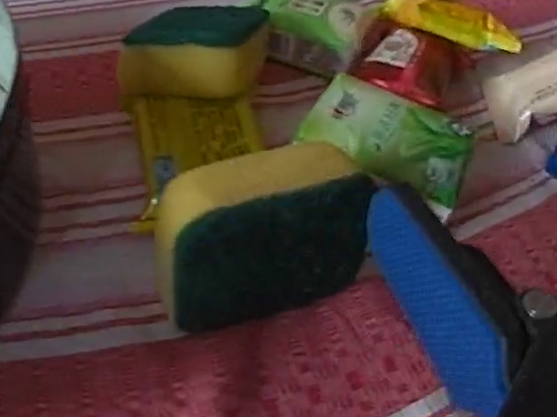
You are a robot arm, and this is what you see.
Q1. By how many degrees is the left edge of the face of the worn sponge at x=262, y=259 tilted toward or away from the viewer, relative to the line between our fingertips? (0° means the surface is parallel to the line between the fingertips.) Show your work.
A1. Normal (right, down, forward): [0.44, 0.60, -0.67]
Line between the fingertips: [0.96, -0.04, 0.26]
Result: 13 deg toward

